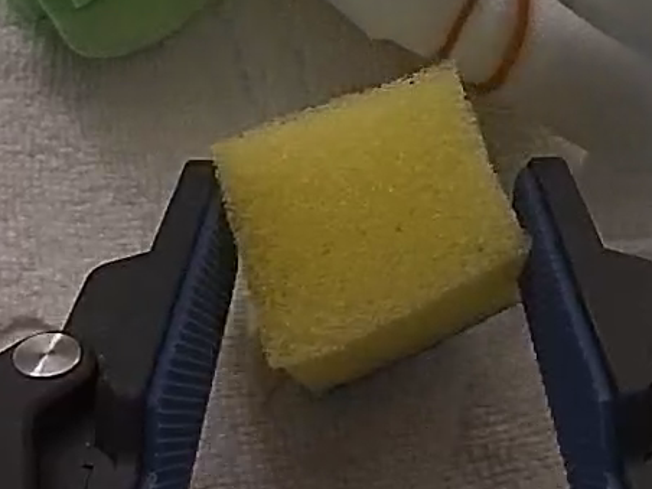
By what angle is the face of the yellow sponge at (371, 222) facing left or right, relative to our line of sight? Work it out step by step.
Normal (right, down, forward): (0.04, -0.19, -0.98)
Result: Right by 5°
